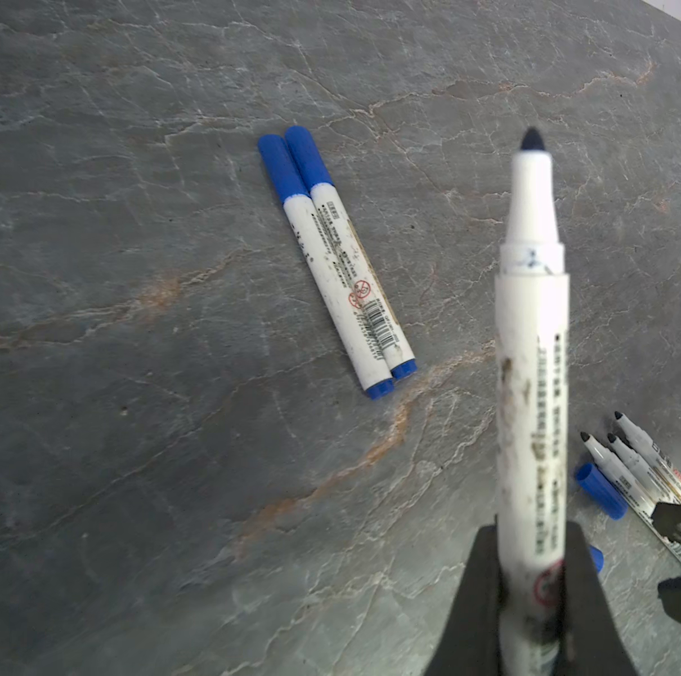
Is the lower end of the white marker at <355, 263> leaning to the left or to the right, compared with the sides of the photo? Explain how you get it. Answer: Ends: lower <406, 376>; upper <292, 126>
Result: right
